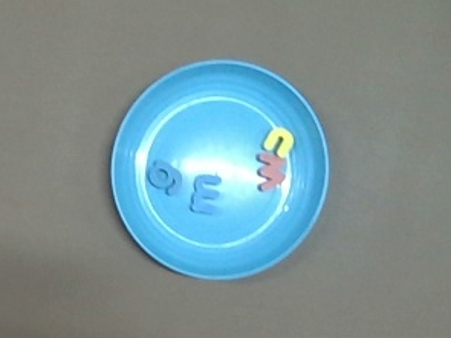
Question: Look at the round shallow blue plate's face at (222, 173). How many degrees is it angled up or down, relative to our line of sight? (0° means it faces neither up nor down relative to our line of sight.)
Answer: 4° up

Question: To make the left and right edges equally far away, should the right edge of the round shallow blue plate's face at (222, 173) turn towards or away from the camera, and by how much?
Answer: turn it 7° towards the camera

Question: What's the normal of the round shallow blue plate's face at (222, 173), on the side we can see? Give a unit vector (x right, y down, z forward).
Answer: [0.13, -0.07, -0.99]

